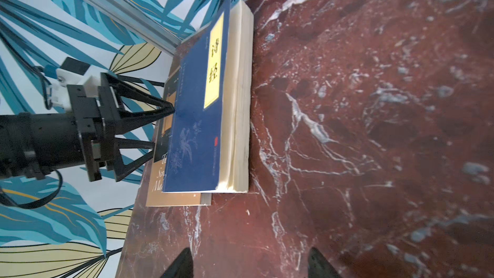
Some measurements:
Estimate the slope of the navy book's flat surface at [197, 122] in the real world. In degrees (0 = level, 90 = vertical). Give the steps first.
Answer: Normal (right, down, forward): [-0.72, -0.25, -0.64]
Up: [-0.67, -0.28, -0.69]
Result: 4 deg
